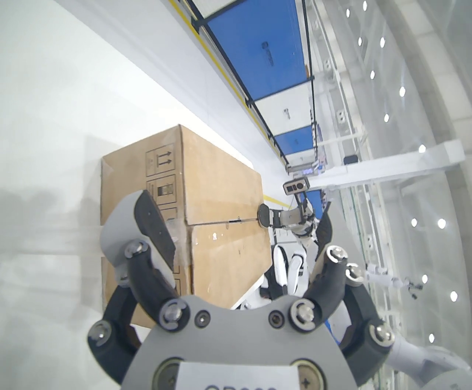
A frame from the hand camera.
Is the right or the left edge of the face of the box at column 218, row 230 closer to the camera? Left.
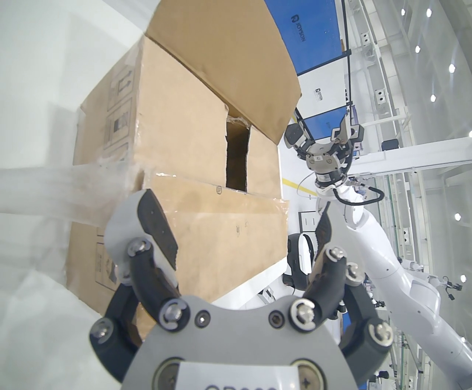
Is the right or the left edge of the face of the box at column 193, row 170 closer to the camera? Left.
